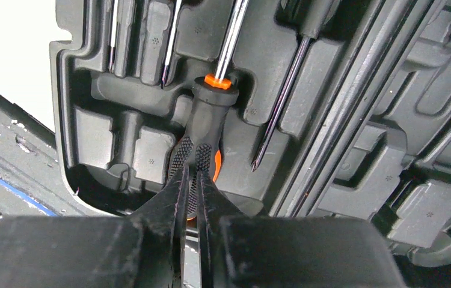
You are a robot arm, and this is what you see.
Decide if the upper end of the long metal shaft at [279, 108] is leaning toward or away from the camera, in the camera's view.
Toward.
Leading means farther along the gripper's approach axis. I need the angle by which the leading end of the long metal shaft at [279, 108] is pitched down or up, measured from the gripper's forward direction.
Up by 72°.
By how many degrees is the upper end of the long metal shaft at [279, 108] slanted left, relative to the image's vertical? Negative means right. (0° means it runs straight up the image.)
-22
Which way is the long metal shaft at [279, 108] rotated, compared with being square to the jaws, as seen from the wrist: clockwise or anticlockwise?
Clockwise.
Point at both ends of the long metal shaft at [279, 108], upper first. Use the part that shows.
[308, 36] and [253, 171]
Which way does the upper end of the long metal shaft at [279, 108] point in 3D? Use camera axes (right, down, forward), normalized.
[0.26, -0.83, -0.49]
